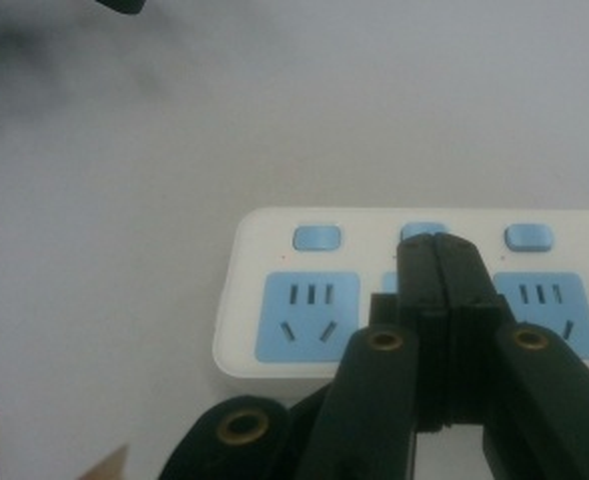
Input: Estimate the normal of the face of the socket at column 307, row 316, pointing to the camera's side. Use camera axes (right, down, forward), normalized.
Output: [-0.15, -0.54, -0.83]
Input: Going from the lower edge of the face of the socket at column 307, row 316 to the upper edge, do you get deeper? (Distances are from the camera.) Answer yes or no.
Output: yes
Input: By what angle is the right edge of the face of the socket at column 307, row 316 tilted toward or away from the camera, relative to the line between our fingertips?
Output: away by 2 deg
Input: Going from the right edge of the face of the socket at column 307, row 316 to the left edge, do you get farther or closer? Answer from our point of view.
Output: farther
